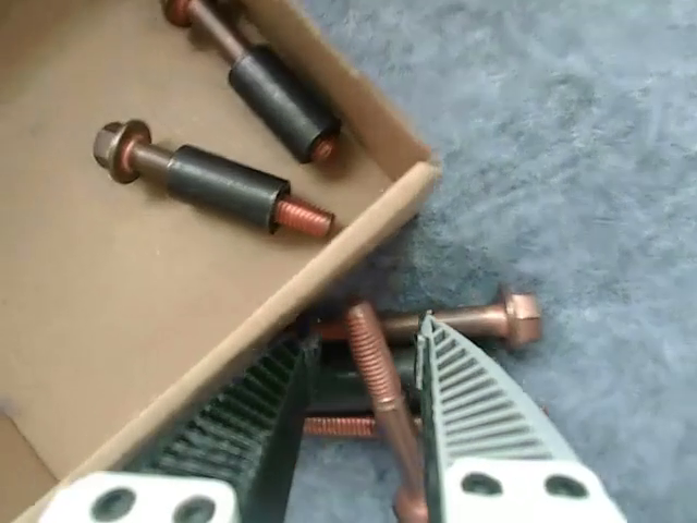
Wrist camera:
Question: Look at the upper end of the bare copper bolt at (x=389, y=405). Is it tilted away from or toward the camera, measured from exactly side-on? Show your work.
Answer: Ends: upper (x=356, y=303); lower (x=428, y=521)
Axis, lower to upper (right, down, forward): x=-0.30, y=-0.92, z=-0.24
Result: toward

